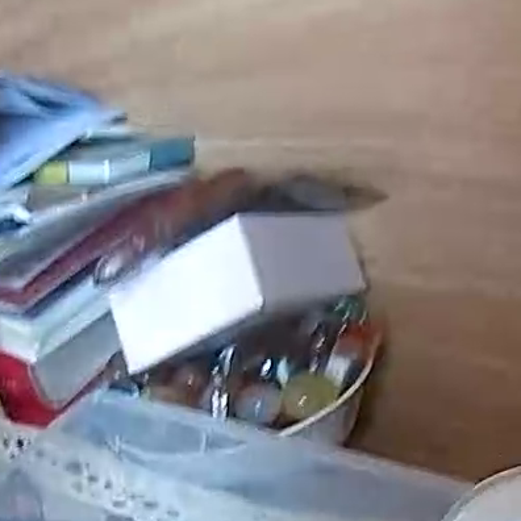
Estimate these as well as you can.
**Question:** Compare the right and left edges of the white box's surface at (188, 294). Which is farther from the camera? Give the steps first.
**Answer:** Normal (right, down, forward): x=-0.56, y=0.11, z=-0.82
Result: the left edge

